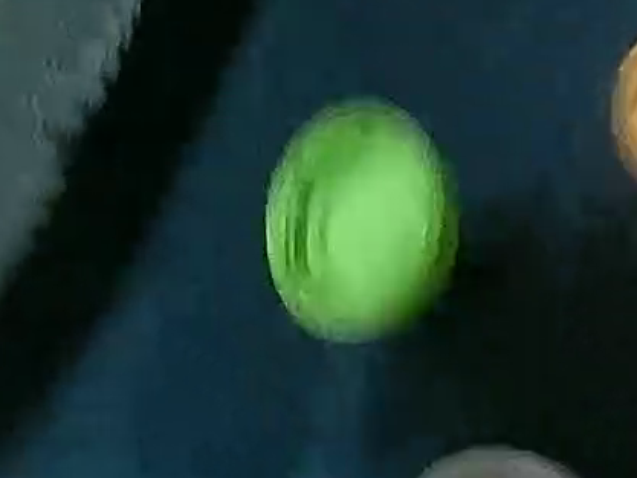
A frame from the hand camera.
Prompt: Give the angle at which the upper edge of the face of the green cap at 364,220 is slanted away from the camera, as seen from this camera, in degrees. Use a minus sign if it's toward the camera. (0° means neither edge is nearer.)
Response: 2

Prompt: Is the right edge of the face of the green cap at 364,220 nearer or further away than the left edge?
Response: Nearer.

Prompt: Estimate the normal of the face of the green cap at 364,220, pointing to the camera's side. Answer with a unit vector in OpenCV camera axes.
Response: (-0.36, -0.02, -0.93)

